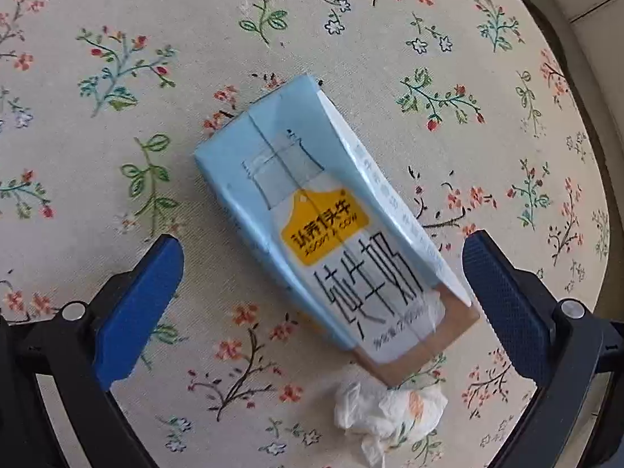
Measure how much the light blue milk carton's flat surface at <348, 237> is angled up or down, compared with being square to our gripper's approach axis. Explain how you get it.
Normal (right, down, forward): (0.05, 0.19, -0.98)
Fingers: (0.03, -0.50, 0.87)
Result: 19 degrees up

